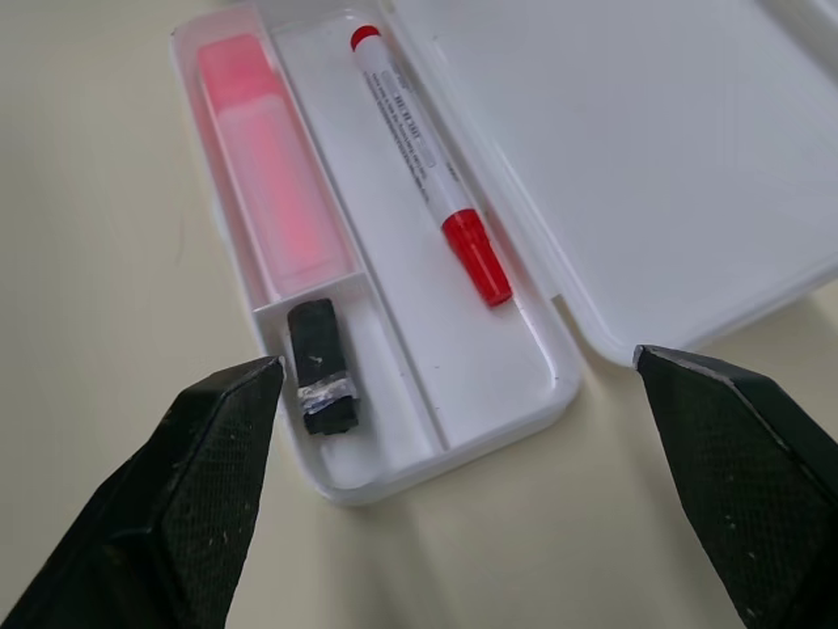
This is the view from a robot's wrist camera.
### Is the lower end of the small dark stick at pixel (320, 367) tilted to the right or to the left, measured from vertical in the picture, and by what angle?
To the right by 9 degrees.

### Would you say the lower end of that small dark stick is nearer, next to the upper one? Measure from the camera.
Yes.

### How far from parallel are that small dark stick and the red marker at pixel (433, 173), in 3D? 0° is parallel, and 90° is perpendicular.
11 degrees.

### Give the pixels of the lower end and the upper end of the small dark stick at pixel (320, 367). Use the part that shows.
(331, 435) and (310, 301)

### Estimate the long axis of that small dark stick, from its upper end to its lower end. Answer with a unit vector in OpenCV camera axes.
x=0.23, y=0.89, z=-0.40

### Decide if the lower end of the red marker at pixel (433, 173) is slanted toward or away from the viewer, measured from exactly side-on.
Toward the viewer.

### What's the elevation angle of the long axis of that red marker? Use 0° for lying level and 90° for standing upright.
0 degrees.

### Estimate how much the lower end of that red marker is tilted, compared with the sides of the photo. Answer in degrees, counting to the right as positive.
28

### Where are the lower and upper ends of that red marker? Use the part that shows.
(501, 303) and (357, 29)

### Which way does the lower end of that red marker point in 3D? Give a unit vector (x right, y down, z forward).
x=0.39, y=0.86, z=-0.32

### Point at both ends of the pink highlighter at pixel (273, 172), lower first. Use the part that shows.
(312, 288) and (228, 38)

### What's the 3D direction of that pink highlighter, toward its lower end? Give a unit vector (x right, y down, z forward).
x=0.35, y=0.91, z=-0.24

